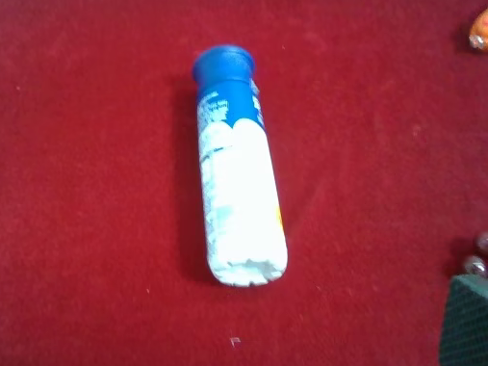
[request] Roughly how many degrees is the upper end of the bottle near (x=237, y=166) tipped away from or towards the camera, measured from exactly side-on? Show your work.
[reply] Ends: upper (x=221, y=45); lower (x=254, y=285)
Axis, lower to upper (right, down, forward): (-0.12, -0.84, 0.53)
Result: away by 35 degrees
